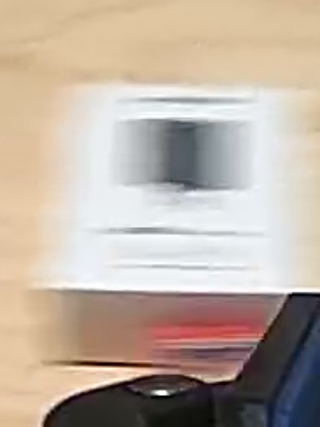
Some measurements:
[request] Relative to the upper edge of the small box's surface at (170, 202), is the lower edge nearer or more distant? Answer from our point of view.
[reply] nearer
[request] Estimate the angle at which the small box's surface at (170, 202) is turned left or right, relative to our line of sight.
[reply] 0°
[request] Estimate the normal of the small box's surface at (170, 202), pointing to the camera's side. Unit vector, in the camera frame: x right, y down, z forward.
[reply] (0.00, -0.74, -0.67)
